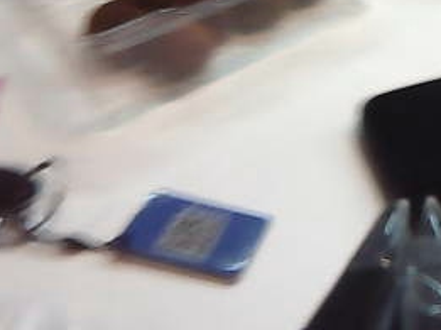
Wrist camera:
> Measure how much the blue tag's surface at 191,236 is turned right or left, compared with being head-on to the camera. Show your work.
Normal (right, down, forward): (-0.09, -0.72, -0.69)
Result: 9 deg left
